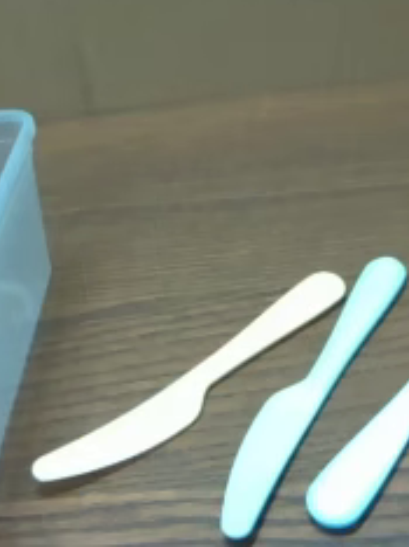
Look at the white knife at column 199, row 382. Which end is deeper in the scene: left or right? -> Right.
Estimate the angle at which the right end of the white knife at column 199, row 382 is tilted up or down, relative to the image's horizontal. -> 37 deg up.
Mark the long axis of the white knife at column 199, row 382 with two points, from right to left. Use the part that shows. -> column 338, row 276 and column 45, row 497
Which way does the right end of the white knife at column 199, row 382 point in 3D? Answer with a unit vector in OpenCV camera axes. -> (0.75, -0.48, 0.46)
